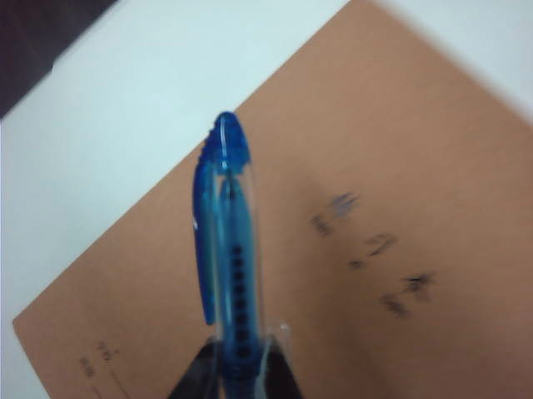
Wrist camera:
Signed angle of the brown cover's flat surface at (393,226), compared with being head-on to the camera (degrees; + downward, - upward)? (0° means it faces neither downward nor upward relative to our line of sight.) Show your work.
Normal (right, down, forward): (-0.26, -0.16, -0.95)
Result: -6
